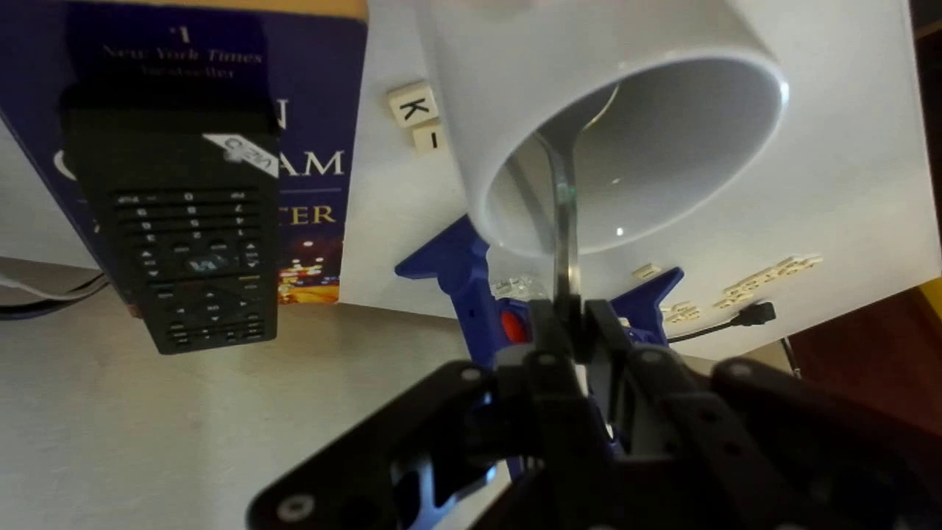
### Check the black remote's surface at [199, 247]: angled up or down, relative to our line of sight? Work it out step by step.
Normal (right, down, forward): (0.25, 0.85, -0.46)
Result: Down.

